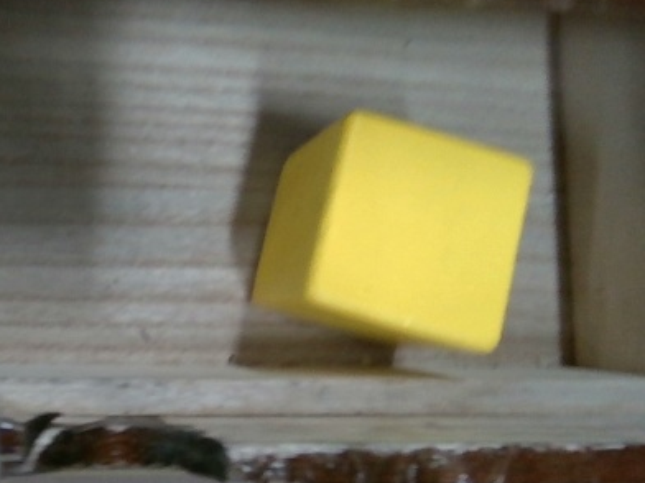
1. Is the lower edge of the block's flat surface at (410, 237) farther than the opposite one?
No.
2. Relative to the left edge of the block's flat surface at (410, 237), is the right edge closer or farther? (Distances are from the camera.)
Farther.
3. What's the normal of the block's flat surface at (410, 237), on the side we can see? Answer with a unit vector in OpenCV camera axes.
[0.38, -0.12, -0.92]
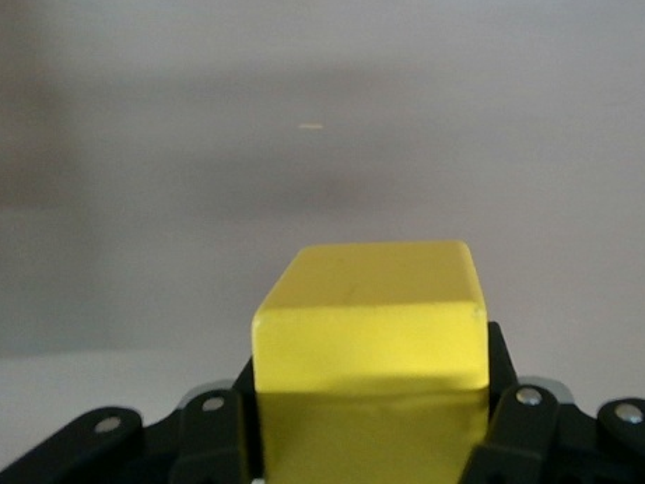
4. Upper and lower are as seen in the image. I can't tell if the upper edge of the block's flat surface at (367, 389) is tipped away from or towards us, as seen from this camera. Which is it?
Towards.
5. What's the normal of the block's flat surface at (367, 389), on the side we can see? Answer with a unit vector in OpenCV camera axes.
[-0.20, 0.15, -0.97]
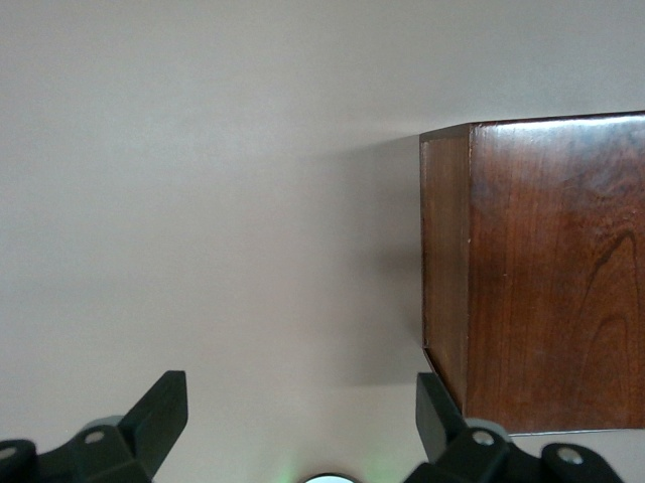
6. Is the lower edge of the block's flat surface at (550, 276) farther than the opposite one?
Yes.
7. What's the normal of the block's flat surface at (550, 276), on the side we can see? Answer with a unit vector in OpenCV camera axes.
[-0.03, 0.21, -0.98]
